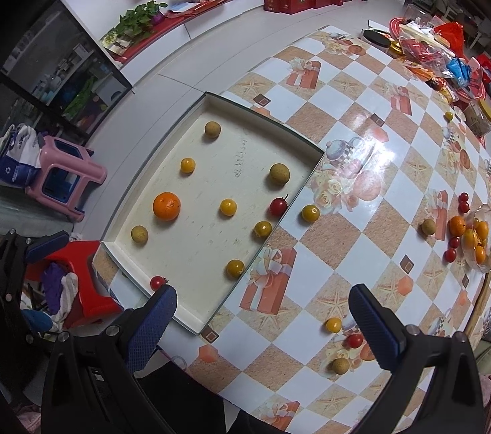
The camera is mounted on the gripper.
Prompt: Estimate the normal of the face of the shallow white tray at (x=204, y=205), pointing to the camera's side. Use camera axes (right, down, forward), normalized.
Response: (-0.12, -0.15, -0.98)

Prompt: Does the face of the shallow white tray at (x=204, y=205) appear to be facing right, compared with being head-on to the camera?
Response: No.

